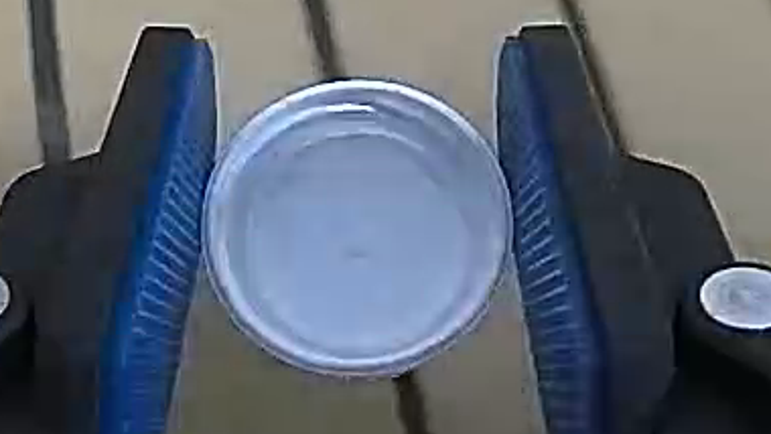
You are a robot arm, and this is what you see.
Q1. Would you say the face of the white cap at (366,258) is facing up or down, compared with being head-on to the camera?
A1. Up

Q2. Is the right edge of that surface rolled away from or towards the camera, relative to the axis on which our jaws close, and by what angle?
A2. Away by 1°

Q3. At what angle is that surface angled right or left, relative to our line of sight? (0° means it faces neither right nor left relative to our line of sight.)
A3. Right by 3°

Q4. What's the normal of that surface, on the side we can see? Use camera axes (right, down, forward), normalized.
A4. x=0.06, y=-0.17, z=-0.98

